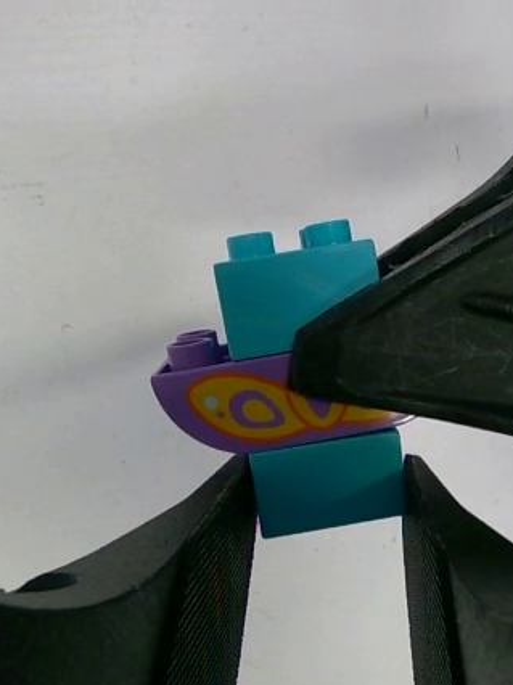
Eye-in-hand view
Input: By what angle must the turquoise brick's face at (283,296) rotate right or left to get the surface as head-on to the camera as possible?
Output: 0°
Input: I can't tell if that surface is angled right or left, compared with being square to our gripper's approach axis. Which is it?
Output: right
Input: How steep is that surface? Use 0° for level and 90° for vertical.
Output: 31°
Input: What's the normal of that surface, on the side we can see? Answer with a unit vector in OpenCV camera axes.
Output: [-0.04, 0.13, -0.99]
